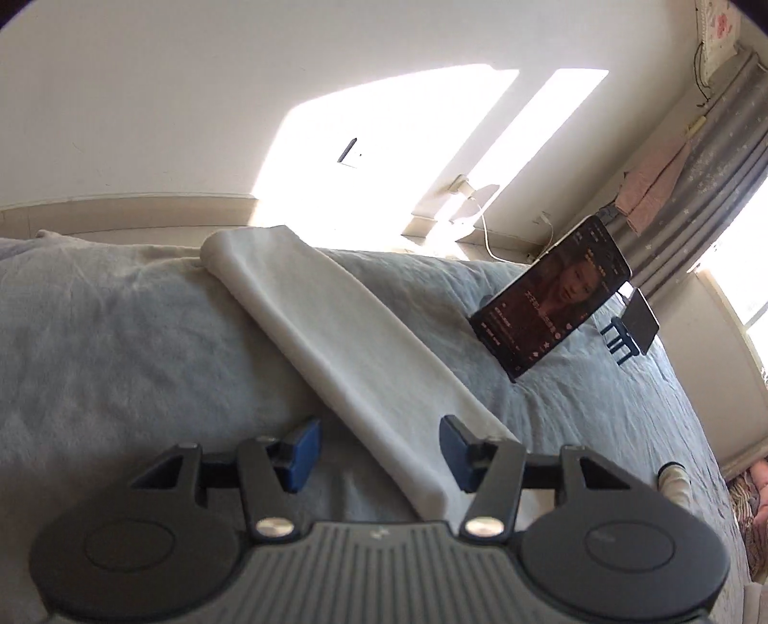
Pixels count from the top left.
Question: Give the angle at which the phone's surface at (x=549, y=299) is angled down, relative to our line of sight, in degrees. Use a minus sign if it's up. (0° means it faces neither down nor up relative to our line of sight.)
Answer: 9

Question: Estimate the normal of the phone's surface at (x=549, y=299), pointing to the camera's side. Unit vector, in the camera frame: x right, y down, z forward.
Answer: [-0.10, 0.18, -0.98]

